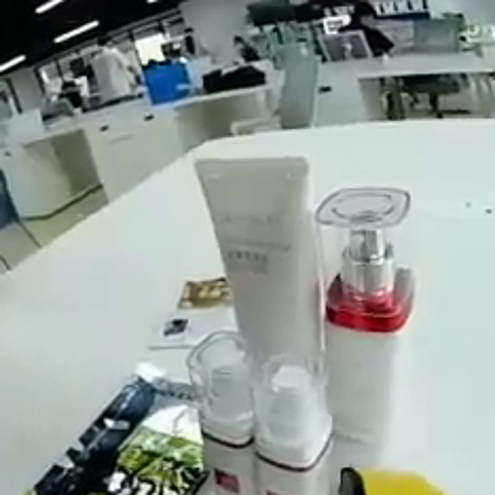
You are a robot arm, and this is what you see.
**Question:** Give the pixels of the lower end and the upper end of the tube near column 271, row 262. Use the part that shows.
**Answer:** column 289, row 379 and column 244, row 147

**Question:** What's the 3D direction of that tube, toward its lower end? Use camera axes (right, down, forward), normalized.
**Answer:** [0.20, 0.94, 0.27]

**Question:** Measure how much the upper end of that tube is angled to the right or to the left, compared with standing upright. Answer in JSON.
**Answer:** {"direction": "left", "degrees": 1}

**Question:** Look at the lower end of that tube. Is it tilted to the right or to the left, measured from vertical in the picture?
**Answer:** Right.

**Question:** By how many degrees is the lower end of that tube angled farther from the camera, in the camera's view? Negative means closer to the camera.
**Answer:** 20

